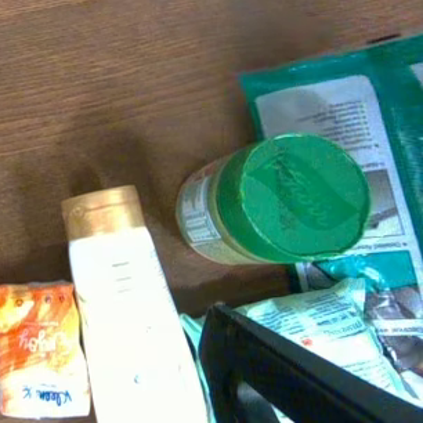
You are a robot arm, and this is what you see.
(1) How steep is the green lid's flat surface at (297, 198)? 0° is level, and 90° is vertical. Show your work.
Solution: Normal (right, down, forward): [0.43, -0.16, -0.89]
Up: [0.43, -0.15, -0.89]
Result: 1 deg
